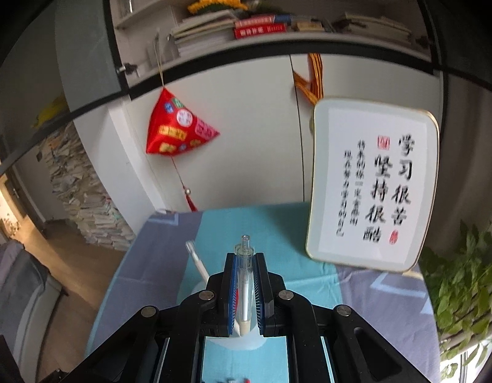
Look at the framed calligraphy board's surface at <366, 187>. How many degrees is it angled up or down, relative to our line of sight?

Down by 9°

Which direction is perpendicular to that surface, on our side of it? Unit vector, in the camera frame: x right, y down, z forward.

(-0.45, 0.18, -0.87)

